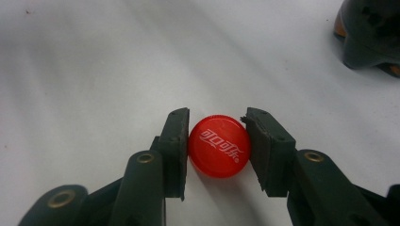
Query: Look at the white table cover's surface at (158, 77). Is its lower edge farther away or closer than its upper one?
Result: closer
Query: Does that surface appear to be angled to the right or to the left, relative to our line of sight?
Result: left
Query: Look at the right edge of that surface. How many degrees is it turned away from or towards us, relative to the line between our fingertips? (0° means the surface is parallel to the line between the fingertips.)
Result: towards by 7°
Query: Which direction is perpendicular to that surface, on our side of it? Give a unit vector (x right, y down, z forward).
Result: [-0.12, -0.39, -0.91]
